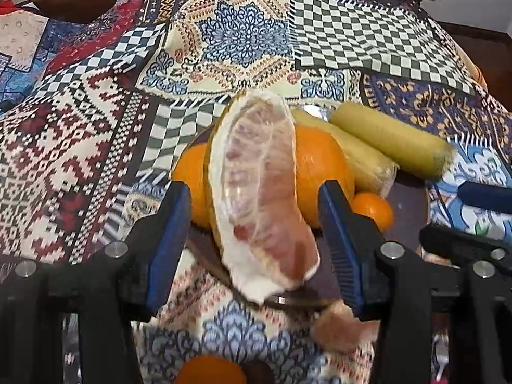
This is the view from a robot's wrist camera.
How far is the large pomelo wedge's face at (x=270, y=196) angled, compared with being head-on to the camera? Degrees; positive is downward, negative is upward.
-1
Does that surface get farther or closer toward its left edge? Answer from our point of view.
Closer
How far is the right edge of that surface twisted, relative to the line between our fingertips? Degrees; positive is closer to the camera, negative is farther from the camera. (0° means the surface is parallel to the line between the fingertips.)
-26
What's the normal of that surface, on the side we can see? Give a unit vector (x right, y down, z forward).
[0.45, -0.03, -0.89]
